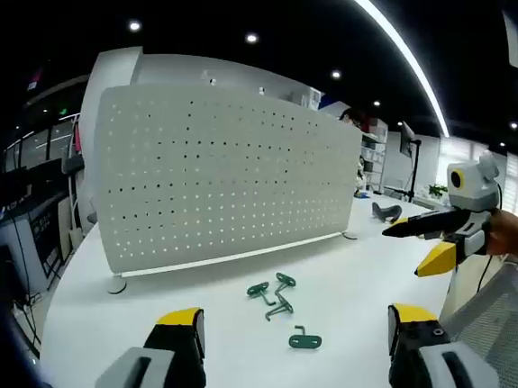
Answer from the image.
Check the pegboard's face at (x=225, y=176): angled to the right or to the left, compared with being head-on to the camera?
Right
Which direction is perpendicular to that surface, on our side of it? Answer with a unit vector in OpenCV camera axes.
[0.46, 0.20, -0.87]
